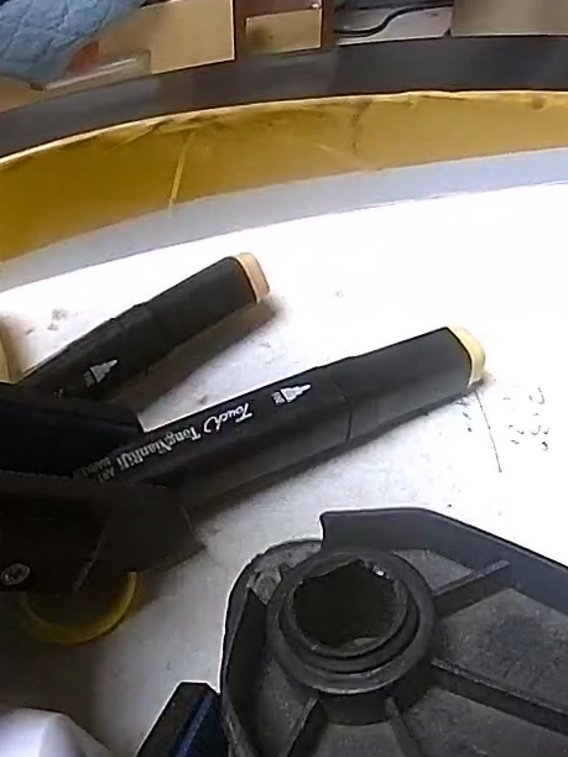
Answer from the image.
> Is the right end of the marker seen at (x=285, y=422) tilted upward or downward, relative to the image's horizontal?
Upward
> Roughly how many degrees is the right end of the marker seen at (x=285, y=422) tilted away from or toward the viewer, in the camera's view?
22 deg away from the viewer
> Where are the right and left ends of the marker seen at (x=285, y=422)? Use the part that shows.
(x=484, y=354) and (x=88, y=496)
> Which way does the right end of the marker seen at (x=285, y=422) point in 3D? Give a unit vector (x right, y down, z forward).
x=0.89, y=-0.29, z=0.36
